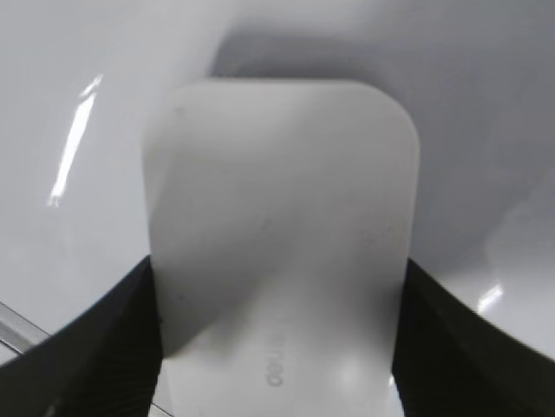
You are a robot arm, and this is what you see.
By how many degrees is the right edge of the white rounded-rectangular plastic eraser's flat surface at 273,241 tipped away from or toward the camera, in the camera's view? 2° toward the camera
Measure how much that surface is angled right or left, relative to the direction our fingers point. 3° left
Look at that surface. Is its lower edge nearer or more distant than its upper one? more distant
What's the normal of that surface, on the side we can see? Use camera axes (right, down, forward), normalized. (-0.02, 0.29, -0.96)
